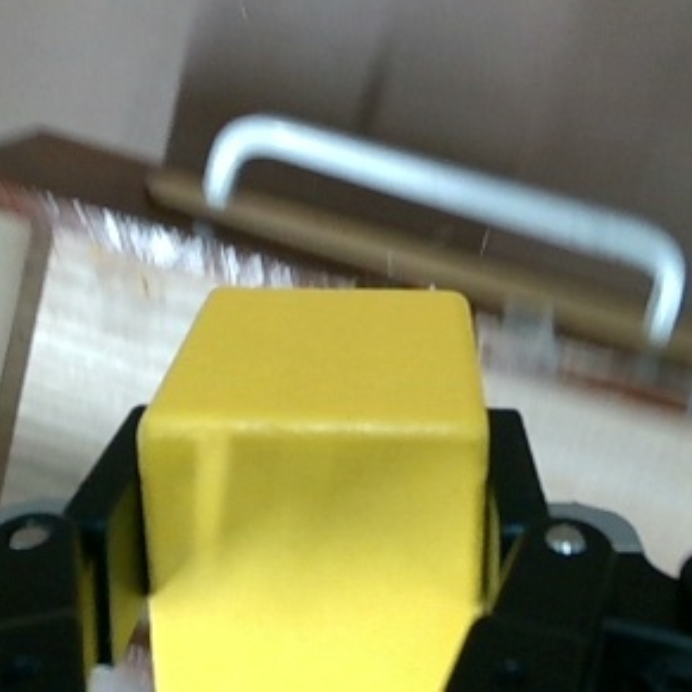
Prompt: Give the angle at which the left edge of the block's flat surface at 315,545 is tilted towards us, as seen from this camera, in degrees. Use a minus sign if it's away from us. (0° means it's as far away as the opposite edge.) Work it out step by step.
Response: Normal (right, down, forward): [-0.07, 0.39, -0.92]
Result: -7

